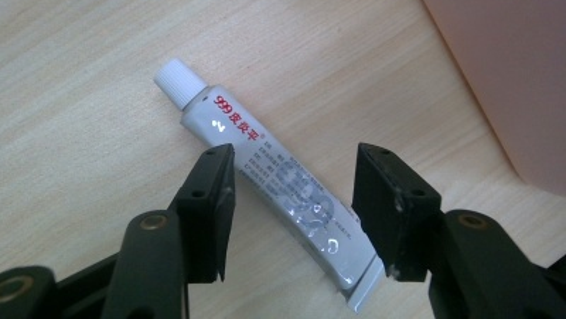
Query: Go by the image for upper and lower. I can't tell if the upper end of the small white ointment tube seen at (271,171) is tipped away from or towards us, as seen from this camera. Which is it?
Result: towards us
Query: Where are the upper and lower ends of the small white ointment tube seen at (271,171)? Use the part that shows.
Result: (166,64) and (383,286)
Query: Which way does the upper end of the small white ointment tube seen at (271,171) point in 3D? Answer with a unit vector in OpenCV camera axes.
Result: x=-0.67, y=-0.70, z=-0.27
